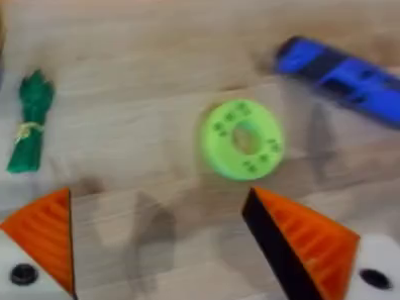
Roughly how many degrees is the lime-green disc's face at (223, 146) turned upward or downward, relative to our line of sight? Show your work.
Normal (right, down, forward): [0.48, -0.22, -0.85]
Result: 15° up
